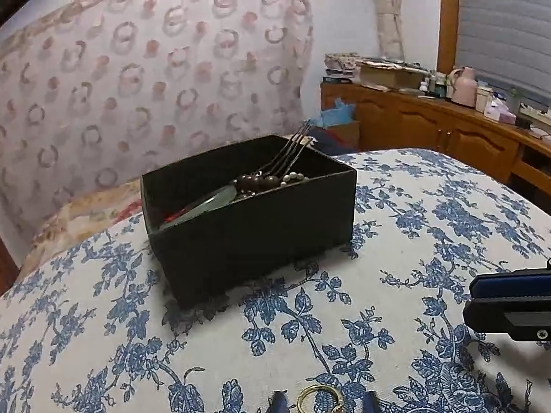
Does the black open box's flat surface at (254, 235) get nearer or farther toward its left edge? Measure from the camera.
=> nearer
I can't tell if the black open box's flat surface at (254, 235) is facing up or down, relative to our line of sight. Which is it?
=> down
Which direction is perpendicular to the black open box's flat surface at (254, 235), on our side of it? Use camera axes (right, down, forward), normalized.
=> [0.41, 0.40, -0.82]
